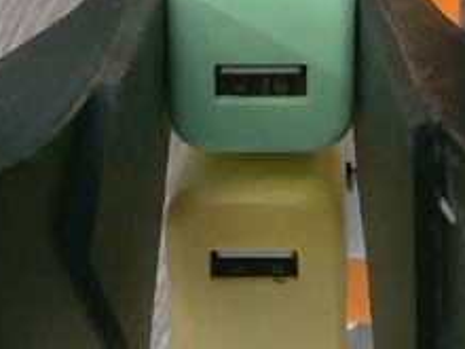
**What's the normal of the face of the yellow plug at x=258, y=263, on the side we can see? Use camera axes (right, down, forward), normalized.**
[-0.05, 0.48, -0.88]

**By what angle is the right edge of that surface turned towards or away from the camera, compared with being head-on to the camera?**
1 degree towards.

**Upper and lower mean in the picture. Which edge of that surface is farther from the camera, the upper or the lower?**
Lower.

